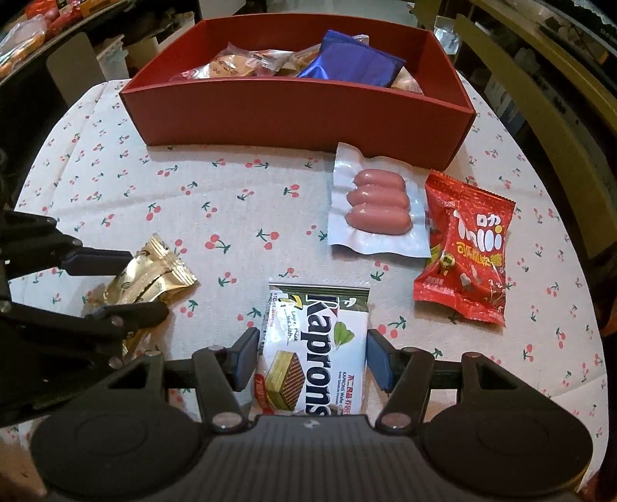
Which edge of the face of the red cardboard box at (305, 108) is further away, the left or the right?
left
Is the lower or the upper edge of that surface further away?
lower
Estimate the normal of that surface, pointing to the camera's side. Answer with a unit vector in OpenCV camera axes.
[-0.15, 0.89, -0.44]
